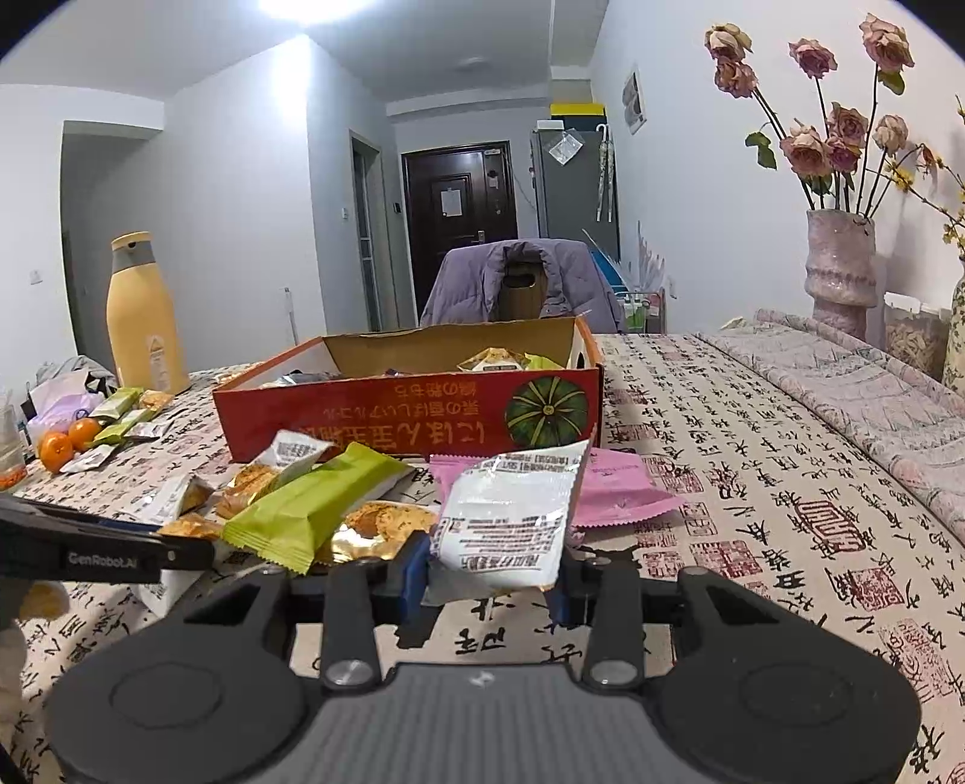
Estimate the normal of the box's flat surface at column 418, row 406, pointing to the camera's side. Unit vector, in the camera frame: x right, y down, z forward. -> [-0.13, 0.37, -0.92]
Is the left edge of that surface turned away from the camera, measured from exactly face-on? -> Yes
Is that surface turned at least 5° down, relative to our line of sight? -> Yes
